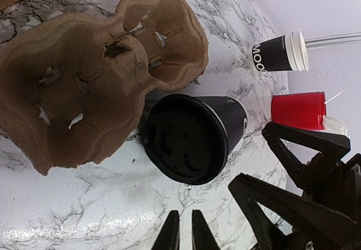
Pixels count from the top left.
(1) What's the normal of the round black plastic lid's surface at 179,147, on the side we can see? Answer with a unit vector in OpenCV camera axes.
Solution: (-0.51, 0.31, -0.80)
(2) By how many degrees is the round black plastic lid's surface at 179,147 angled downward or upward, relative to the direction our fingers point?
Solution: 6° upward.
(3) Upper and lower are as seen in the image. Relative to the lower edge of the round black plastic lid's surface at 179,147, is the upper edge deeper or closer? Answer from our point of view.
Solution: Closer.
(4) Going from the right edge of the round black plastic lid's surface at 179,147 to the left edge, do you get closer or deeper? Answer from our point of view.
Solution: Deeper.
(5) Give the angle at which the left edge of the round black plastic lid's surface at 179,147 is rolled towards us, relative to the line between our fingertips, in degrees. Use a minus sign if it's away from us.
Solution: -29
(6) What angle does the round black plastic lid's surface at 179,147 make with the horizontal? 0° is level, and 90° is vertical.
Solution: 78°.
